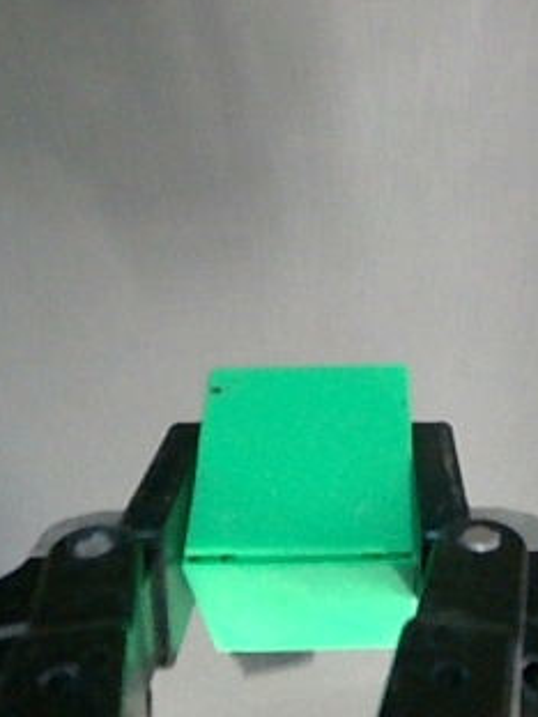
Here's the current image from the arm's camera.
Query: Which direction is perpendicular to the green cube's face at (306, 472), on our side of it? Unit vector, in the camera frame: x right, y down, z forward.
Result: x=-0.10, y=-0.62, z=-0.77
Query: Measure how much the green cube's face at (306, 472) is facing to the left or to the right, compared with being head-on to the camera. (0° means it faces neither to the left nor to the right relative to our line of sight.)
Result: 5 degrees left
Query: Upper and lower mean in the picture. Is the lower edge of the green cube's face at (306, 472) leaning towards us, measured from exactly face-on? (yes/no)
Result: yes
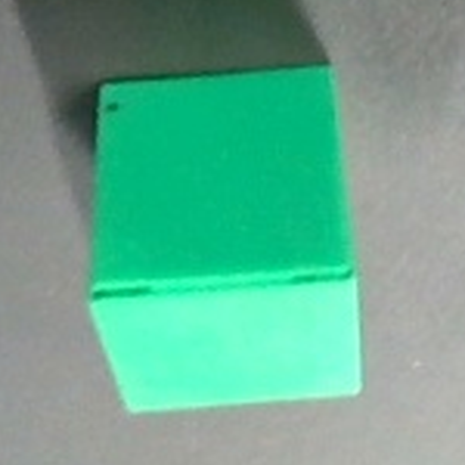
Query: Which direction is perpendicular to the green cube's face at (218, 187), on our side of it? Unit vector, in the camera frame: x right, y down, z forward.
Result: x=-0.11, y=-0.47, z=-0.87
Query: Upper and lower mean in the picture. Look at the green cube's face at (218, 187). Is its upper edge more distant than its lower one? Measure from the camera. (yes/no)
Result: yes
